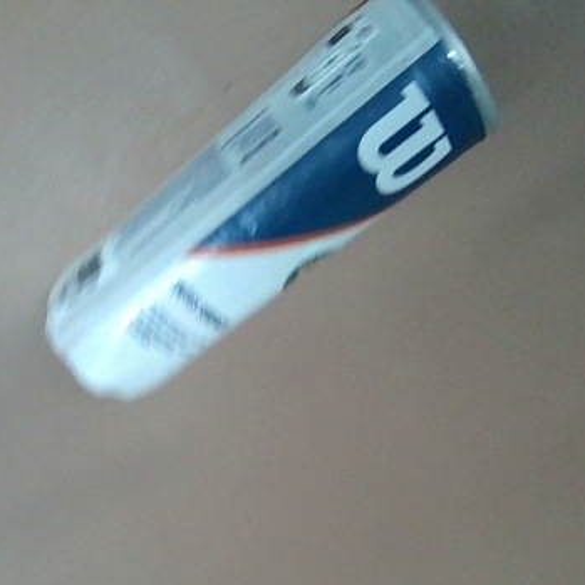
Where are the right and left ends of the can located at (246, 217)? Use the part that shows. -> (457, 36) and (70, 370)
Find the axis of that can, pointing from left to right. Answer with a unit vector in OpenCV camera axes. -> [0.78, -0.60, -0.19]
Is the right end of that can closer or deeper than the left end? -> Closer
